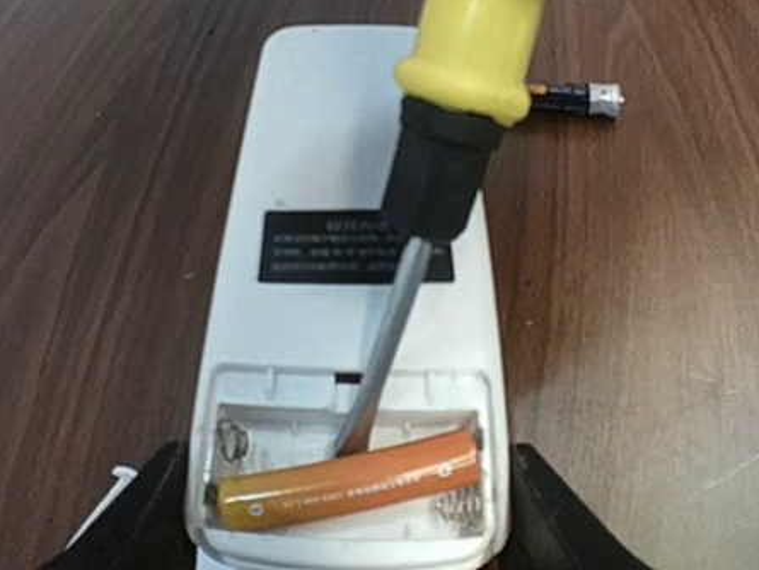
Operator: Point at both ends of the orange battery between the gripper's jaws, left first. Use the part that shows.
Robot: (216, 508) and (479, 454)
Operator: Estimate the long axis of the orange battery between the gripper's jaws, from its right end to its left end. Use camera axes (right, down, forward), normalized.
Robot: x=-0.97, y=0.20, z=-0.15
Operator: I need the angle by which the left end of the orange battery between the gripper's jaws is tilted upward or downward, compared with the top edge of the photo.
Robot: 12° down.
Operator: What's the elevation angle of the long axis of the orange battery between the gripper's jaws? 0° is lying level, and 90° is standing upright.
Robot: 12°.
